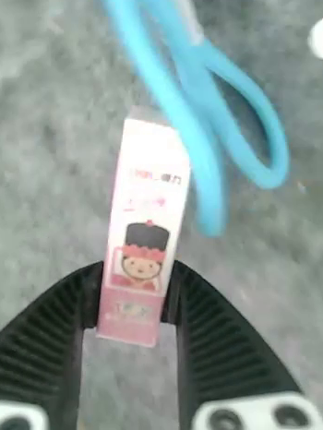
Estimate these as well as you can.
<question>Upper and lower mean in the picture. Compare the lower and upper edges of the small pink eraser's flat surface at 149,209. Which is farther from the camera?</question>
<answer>lower</answer>
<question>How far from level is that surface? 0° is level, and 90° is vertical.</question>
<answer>3 degrees</answer>
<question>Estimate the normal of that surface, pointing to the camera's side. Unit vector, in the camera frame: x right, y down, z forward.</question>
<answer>x=-0.05, y=0.43, z=-0.90</answer>
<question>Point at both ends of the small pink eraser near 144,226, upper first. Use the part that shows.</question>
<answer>162,112 and 125,343</answer>
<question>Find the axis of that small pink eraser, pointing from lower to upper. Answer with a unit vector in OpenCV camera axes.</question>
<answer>x=0.16, y=-0.89, z=-0.42</answer>
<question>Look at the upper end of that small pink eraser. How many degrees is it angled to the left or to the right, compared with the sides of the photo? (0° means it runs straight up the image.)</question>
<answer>right by 9 degrees</answer>
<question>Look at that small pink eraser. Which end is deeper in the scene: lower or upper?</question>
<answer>lower</answer>
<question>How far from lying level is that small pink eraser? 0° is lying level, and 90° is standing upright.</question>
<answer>3 degrees</answer>
